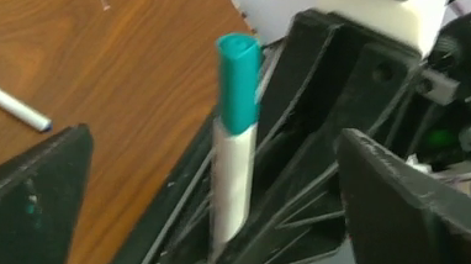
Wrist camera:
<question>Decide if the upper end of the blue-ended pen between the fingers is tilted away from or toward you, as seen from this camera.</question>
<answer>Toward</answer>
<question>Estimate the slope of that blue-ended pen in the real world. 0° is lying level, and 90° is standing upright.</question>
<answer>39°</answer>
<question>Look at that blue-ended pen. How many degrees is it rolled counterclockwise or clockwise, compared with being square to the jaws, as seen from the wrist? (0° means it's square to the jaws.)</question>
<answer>2° CW</answer>
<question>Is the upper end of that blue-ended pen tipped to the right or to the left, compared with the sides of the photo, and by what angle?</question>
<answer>3° right</answer>
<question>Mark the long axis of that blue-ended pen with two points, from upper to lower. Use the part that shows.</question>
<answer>240,33 and 227,255</answer>
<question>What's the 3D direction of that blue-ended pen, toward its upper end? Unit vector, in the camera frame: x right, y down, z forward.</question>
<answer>(0.04, -0.72, -0.69)</answer>
